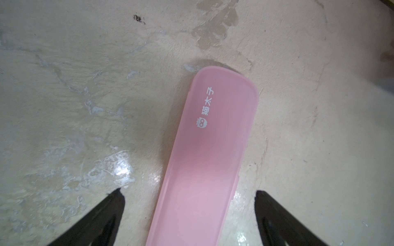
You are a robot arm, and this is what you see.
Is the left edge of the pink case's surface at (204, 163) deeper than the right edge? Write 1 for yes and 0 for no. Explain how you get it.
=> Normal (right, down, forward): [0.21, 0.09, -0.97]
Result: 0
